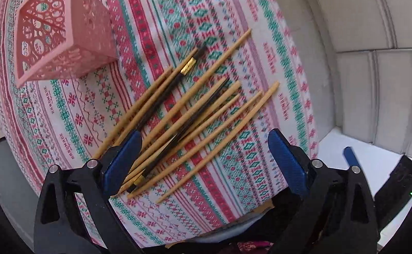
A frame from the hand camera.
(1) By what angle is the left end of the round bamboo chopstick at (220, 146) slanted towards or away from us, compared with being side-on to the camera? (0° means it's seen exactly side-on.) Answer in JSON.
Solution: {"direction": "away", "degrees": 7}
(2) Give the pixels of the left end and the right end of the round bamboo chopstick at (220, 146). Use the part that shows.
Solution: (156, 202) and (278, 82)
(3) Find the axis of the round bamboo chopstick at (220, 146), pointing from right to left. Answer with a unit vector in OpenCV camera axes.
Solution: x=-0.70, y=0.71, z=0.07
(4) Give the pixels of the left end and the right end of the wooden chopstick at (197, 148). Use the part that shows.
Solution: (128, 198) and (261, 91)
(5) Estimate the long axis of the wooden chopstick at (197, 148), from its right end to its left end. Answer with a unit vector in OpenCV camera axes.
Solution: x=-0.76, y=0.65, z=0.03
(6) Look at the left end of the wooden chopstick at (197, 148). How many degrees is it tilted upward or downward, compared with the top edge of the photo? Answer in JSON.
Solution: {"direction": "down", "degrees": 39}
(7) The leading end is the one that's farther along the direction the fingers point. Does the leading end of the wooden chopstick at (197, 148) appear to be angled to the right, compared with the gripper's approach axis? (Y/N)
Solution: Y
